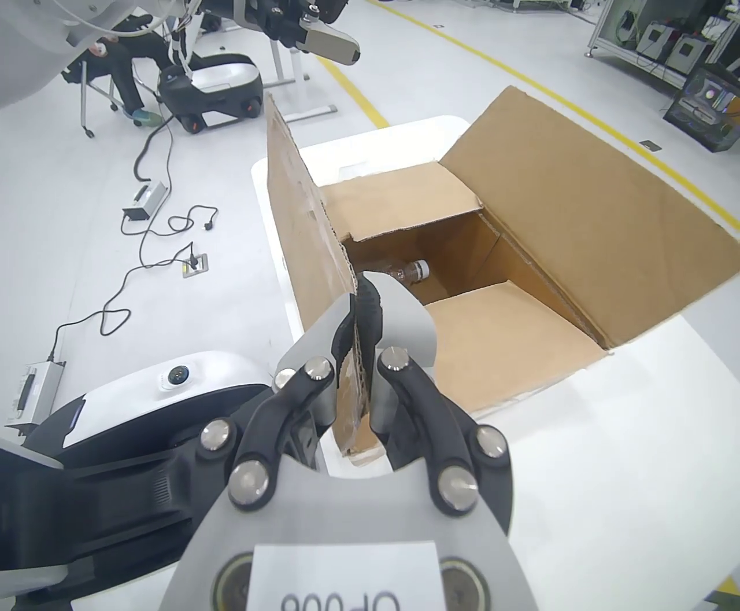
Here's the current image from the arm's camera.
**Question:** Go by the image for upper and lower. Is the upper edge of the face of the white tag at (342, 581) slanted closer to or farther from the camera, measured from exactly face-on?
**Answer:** farther from the camera

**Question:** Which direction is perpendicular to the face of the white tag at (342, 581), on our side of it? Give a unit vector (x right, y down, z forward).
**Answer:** [0.04, -0.82, -0.57]

